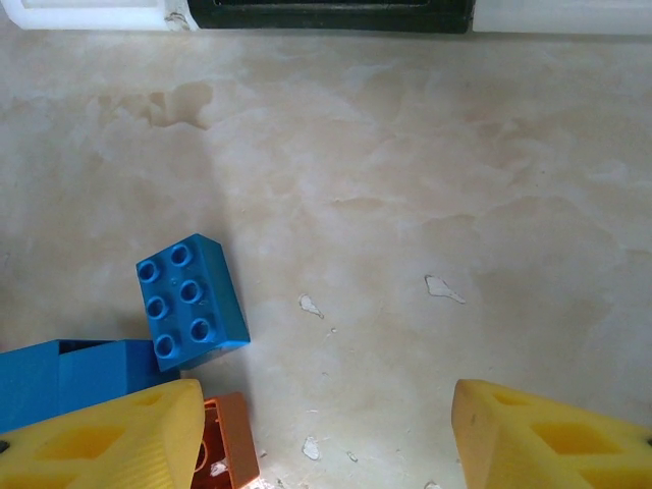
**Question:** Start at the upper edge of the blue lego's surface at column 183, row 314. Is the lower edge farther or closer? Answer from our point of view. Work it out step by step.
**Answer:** Normal (right, down, forward): x=-0.27, y=-0.27, z=-0.92
Result: closer

